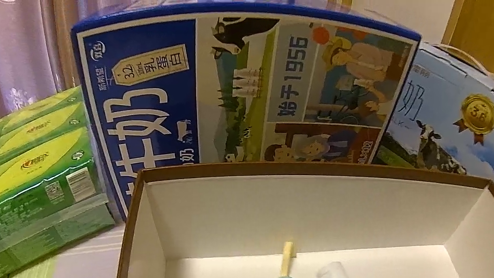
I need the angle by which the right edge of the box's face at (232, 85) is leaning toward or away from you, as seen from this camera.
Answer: Away from me by 6 deg
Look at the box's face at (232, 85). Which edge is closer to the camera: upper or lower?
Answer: The upper edge
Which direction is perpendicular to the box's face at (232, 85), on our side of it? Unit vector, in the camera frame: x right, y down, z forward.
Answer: (0.13, 0.57, -0.81)
